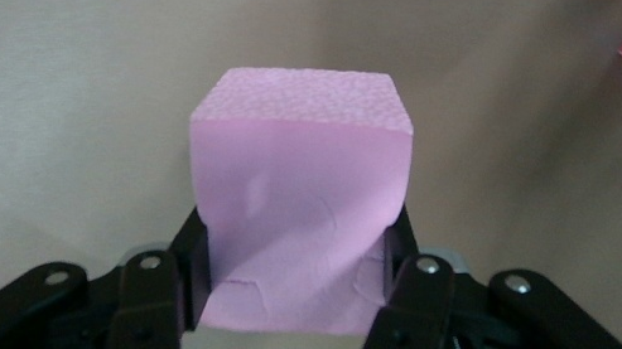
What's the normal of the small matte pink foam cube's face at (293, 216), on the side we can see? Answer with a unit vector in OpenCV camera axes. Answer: x=-0.04, y=0.43, z=-0.90
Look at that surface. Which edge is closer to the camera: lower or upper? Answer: The upper edge
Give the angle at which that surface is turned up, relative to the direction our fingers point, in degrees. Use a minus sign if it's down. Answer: -7
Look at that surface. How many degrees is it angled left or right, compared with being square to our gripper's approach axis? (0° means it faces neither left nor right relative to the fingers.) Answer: 0°
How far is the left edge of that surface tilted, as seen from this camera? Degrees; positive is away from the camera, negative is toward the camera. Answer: 5
